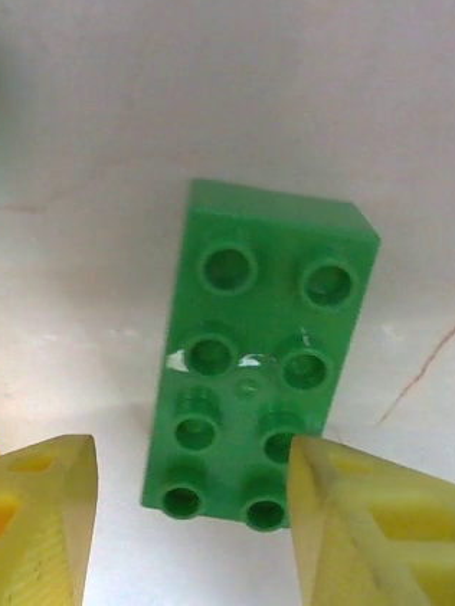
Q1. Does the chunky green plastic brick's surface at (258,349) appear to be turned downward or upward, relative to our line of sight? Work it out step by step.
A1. Normal (right, down, forward): (0.01, 0.41, -0.91)
Result: down

